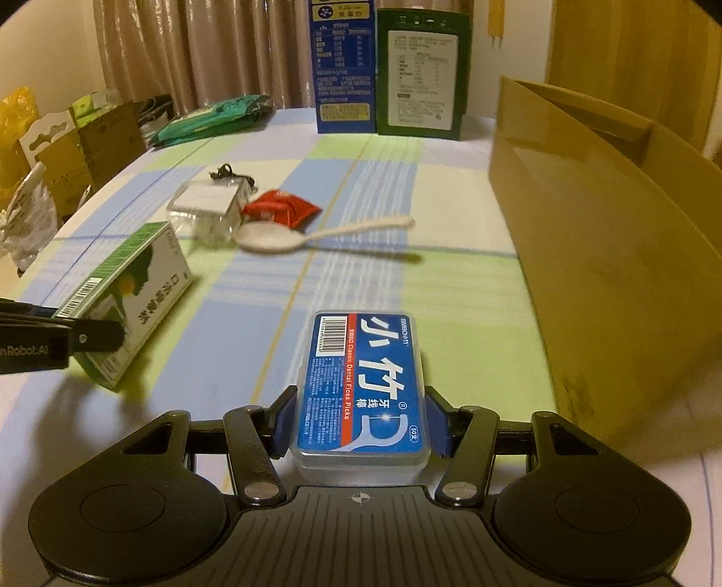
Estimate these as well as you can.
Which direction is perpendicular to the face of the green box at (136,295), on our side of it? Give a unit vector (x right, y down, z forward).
(0.97, 0.12, -0.20)
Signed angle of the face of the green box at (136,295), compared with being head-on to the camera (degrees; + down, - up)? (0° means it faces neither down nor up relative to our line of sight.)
8
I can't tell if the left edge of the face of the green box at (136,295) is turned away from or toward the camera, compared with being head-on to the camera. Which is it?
Toward.
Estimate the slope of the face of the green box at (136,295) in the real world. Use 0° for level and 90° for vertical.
88°.
